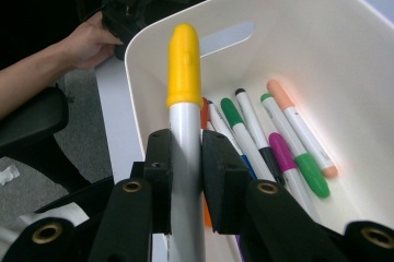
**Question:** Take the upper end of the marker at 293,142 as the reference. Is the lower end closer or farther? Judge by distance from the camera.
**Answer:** closer

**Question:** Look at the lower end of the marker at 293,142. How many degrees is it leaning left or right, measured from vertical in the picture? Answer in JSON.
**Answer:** {"direction": "right", "degrees": 31}

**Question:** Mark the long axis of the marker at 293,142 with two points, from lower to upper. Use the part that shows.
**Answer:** 326,196 and 263,94

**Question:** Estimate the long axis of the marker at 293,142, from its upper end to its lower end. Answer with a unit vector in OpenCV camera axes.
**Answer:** x=0.31, y=0.82, z=-0.48

